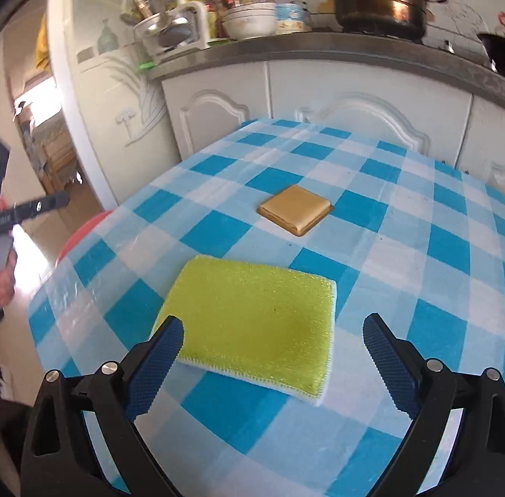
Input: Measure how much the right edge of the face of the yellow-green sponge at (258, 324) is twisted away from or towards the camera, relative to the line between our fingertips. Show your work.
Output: Normal (right, down, forward): x=-0.12, y=-0.67, z=-0.74
Line between the fingertips: x=1.00, y=0.00, z=-0.09
Result: Towards the camera by 3°
